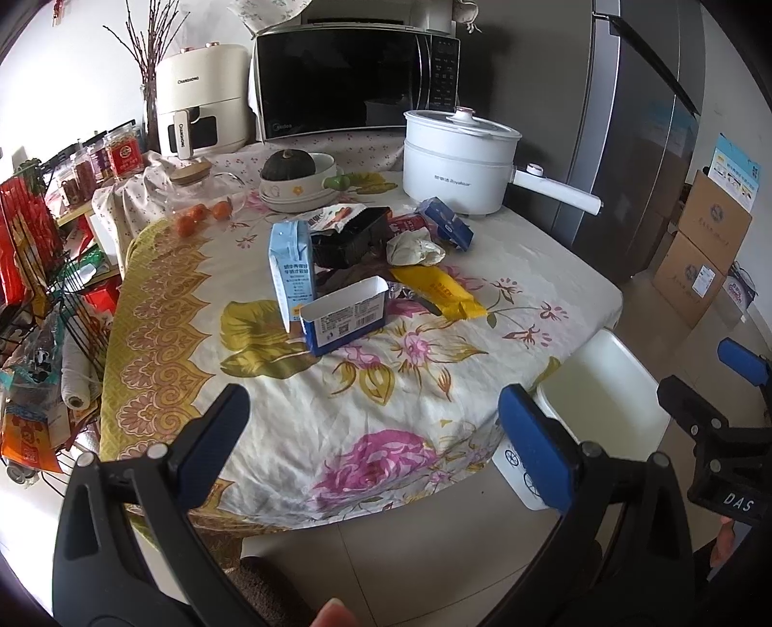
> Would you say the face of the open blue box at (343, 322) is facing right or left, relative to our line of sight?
right
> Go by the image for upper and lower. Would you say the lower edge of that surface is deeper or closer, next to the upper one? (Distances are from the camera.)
deeper
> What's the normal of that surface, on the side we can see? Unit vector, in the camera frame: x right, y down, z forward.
[0.58, 0.60, -0.55]
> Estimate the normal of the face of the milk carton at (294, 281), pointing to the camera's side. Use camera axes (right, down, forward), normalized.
[0.14, 0.67, -0.73]
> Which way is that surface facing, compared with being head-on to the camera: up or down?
down
